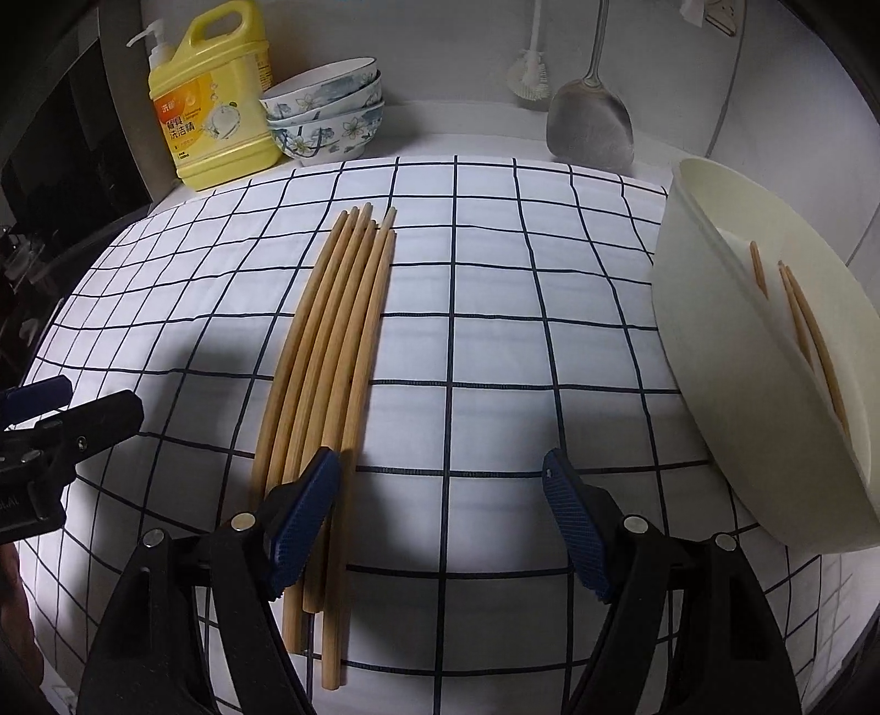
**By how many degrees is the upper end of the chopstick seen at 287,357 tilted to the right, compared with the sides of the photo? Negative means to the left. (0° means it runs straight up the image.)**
17

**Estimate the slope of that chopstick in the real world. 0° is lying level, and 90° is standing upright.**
0°

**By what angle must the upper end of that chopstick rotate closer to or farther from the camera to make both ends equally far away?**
turn it closer to the camera by 37°

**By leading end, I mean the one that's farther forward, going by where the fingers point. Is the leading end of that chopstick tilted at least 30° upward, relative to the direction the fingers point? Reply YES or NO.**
YES

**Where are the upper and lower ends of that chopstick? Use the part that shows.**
344,211 and 252,510

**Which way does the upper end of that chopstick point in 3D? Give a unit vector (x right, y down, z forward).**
(0.03, -0.83, 0.56)

